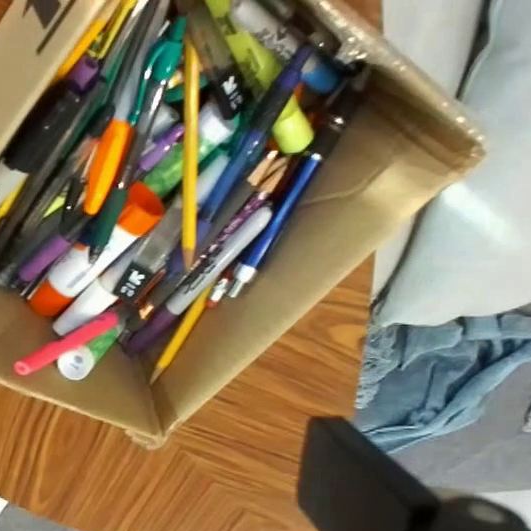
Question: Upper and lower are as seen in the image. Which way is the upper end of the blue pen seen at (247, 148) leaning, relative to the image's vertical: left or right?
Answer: Right

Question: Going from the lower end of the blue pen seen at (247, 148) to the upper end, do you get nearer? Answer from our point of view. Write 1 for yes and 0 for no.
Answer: 1

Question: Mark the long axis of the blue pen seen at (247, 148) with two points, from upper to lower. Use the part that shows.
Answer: (308, 45) and (192, 239)

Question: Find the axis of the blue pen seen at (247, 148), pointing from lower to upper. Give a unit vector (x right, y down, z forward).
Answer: x=0.42, y=-0.59, z=-0.69

